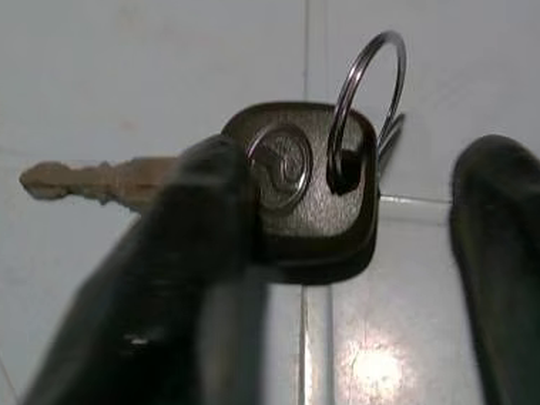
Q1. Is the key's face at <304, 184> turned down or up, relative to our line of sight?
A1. Up

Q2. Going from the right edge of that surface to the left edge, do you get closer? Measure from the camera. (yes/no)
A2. No

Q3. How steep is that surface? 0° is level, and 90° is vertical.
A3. 3 degrees

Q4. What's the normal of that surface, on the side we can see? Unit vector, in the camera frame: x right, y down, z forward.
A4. (-0.18, -0.51, -0.84)

